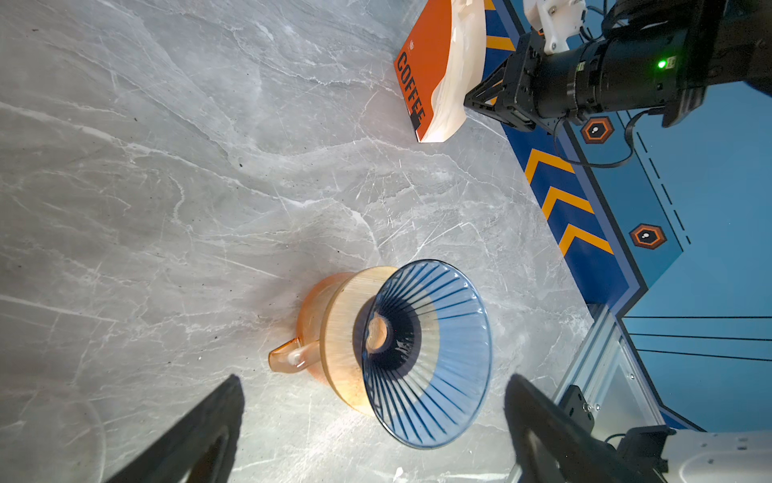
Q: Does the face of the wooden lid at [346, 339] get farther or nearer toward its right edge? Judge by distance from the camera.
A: farther
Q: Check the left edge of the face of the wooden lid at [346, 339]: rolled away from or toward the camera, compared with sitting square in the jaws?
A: toward the camera
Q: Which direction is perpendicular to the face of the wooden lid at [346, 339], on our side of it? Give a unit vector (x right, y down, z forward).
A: [0.50, -0.21, -0.84]
